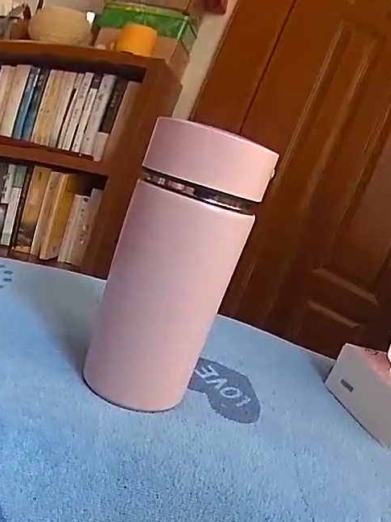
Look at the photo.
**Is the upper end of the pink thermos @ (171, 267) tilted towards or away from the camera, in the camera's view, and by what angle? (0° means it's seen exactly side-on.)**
towards by 16 deg

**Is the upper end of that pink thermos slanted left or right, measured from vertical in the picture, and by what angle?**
right by 16 deg

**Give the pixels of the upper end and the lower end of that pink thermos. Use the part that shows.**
(214, 127) and (132, 411)

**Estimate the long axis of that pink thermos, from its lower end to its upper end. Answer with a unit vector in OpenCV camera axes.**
[0.28, -0.93, -0.23]

